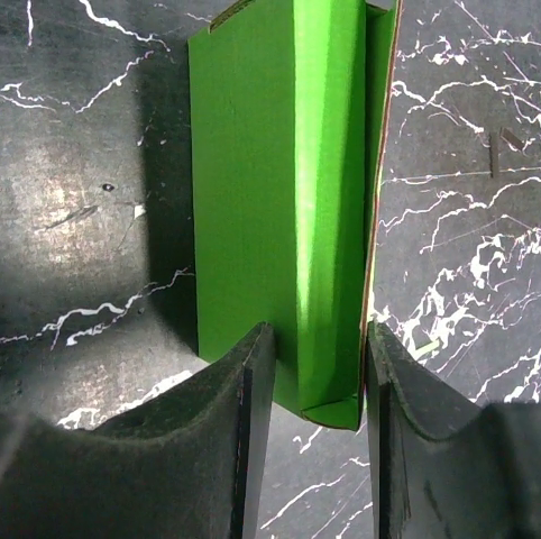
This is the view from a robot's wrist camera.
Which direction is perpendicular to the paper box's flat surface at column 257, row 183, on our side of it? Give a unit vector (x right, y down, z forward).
x=-0.86, y=0.08, z=-0.50
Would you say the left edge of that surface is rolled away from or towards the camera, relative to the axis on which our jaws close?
away
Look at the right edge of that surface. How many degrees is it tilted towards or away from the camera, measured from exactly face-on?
towards by 61 degrees
